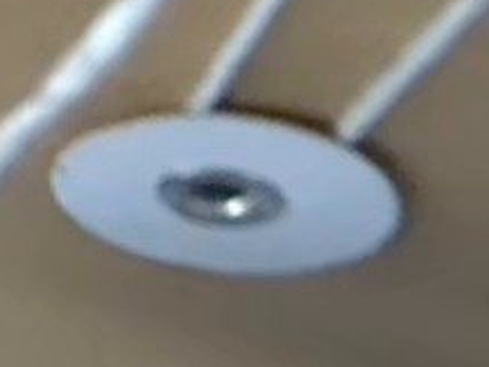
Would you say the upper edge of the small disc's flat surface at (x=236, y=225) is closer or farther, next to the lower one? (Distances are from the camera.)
closer
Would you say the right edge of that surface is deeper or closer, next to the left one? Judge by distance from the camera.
closer
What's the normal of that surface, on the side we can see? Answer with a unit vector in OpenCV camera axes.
[-0.08, 0.88, -0.48]
